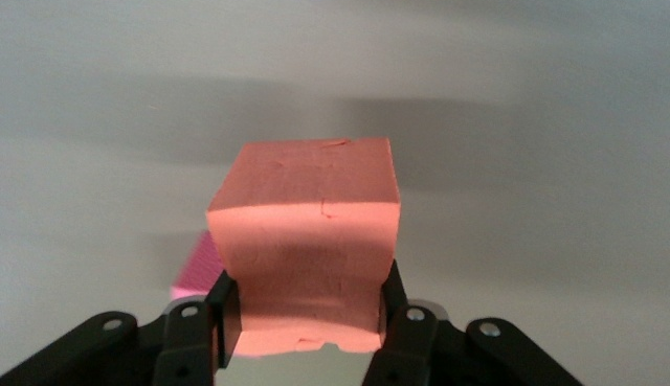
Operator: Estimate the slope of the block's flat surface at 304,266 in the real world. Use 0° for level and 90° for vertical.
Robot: 8°.
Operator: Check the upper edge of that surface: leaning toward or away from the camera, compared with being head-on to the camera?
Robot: Toward the camera.
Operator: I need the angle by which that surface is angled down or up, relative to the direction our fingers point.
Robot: Down by 13°.
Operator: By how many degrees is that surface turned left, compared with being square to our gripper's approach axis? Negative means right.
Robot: 1
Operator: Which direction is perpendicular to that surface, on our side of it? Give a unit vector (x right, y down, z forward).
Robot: (-0.02, 0.44, -0.90)
